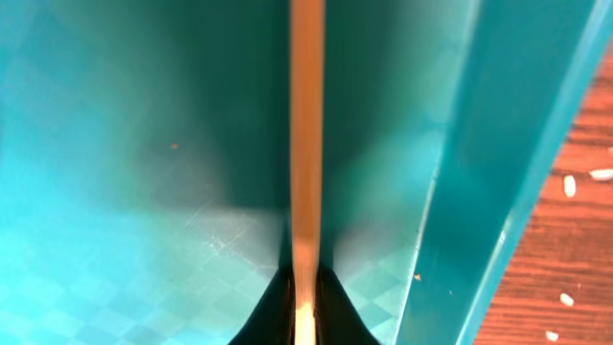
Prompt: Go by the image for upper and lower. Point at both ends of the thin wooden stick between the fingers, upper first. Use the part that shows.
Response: <308, 0> and <304, 344>

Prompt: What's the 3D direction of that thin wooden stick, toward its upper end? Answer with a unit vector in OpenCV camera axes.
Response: [0.01, -0.90, -0.43]

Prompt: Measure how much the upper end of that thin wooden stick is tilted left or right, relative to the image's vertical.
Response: right by 1 degree

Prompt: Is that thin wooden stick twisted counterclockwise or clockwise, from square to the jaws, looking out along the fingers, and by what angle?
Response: 0 degrees

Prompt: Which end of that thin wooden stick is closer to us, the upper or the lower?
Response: upper

